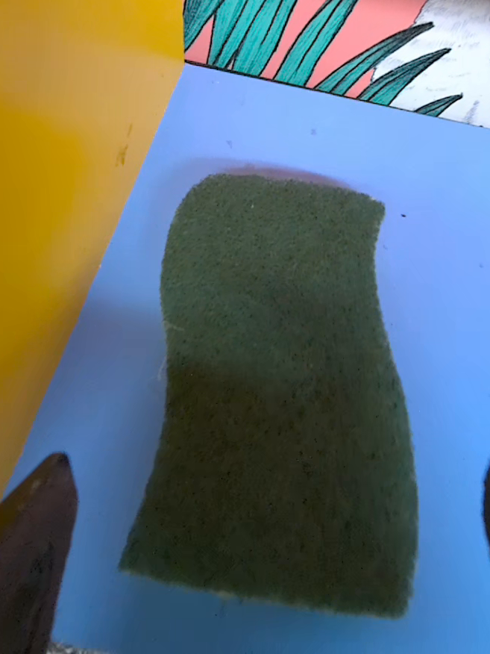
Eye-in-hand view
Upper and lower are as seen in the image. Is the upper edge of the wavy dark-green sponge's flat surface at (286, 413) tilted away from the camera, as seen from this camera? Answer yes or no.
Yes
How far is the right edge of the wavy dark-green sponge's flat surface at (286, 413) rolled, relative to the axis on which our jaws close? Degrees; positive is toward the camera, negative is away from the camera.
-6
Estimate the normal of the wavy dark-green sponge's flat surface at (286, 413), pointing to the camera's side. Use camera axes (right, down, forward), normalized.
[0.06, -0.36, -0.93]
